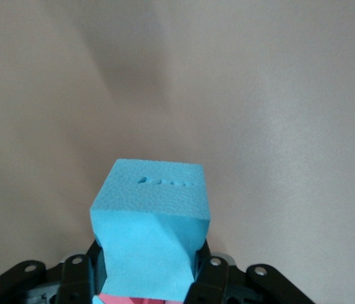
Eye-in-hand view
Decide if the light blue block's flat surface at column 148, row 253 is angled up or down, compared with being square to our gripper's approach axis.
down

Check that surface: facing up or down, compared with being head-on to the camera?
down

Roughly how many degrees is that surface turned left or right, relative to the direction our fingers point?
0°

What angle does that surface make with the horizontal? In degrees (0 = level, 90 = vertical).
11°

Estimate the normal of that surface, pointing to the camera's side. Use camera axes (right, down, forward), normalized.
[0.05, 0.42, -0.91]

